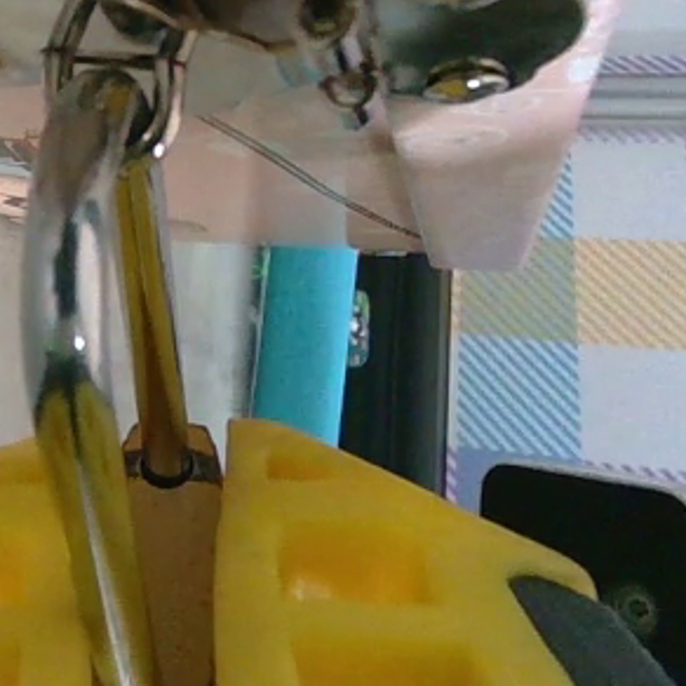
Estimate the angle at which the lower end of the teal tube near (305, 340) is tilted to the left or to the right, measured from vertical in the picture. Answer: 6 degrees to the left.
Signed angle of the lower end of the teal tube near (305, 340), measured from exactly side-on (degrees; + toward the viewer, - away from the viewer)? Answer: 3
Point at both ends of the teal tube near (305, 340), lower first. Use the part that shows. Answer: (295, 437) and (315, 245)
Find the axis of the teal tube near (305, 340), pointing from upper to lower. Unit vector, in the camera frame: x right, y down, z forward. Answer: x=-0.11, y=0.99, z=-0.06
